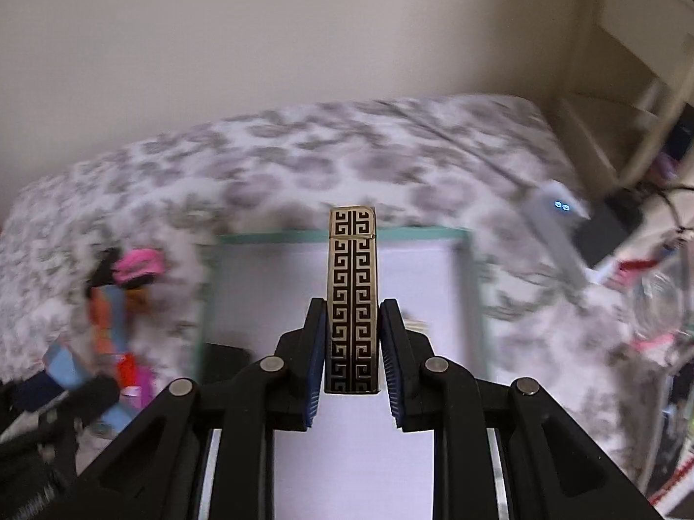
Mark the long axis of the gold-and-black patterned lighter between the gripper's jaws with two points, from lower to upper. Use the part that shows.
(x=353, y=393) and (x=352, y=206)
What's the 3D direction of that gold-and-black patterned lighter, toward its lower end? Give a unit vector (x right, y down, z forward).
(0.00, 0.93, -0.38)
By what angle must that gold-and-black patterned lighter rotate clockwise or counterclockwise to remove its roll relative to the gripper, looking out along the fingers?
0 degrees
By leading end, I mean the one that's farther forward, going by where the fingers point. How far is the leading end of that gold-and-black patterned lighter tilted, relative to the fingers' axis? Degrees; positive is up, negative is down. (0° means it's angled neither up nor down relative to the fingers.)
47
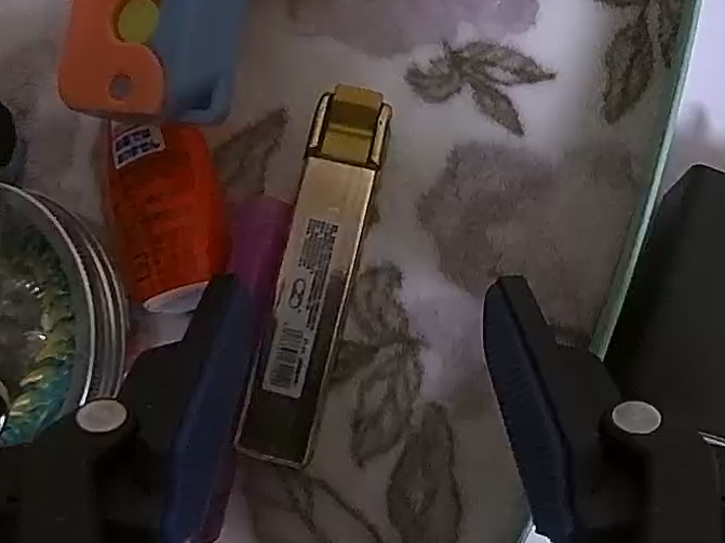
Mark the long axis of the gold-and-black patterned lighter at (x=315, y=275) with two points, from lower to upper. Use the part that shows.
(x=270, y=461) and (x=361, y=88)
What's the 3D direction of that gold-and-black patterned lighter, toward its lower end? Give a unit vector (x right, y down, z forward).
(-0.23, 0.97, -0.04)
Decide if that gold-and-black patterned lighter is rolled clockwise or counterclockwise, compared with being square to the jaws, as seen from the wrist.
Clockwise
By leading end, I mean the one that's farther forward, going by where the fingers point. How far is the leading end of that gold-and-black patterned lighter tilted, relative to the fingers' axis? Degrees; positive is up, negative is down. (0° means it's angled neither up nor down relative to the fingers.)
59
